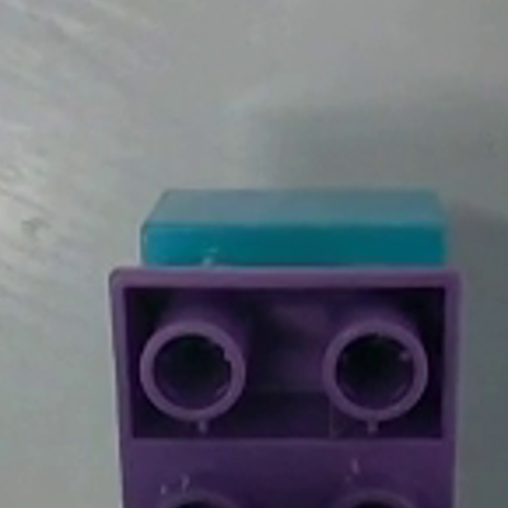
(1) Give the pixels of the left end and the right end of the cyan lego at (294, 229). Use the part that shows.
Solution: (141, 228) and (447, 231)
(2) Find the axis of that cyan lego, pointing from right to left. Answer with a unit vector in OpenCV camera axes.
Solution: x=-0.99, y=-0.01, z=0.16
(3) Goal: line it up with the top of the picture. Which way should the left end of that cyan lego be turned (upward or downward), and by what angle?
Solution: 0 degrees
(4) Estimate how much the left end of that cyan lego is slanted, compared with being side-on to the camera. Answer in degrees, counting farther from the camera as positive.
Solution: 7
